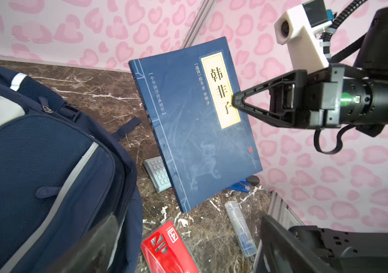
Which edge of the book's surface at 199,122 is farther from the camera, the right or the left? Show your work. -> Normal (right, down, forward): [0.32, -0.04, -0.95]
Result: The right edge
